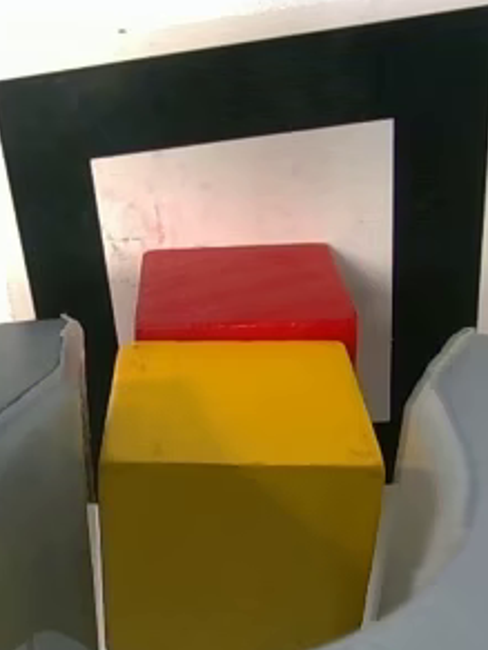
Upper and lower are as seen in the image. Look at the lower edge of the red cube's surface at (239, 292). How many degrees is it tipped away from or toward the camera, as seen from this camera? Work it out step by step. Normal (right, down, forward): (0.00, -0.91, -0.41)
Result: 68 deg toward
